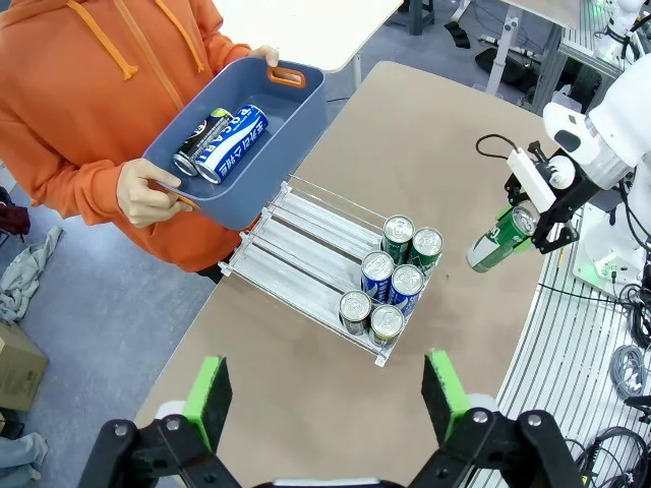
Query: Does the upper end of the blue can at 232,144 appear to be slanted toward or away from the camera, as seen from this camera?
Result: away from the camera
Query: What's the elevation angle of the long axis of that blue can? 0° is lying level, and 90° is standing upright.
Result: 0 degrees
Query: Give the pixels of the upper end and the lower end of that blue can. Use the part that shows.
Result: 261,111 and 204,178
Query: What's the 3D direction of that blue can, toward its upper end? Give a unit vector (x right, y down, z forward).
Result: [0.49, -0.80, 0.34]
